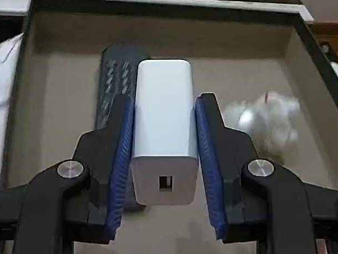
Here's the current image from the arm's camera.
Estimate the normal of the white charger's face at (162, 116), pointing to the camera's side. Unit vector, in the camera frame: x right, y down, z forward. [0.04, -0.63, -0.78]
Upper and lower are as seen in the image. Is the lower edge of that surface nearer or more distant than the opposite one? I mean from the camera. nearer
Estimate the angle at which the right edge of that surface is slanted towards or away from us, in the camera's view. 2° away from us
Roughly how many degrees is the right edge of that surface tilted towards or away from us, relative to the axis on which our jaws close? 1° away from us
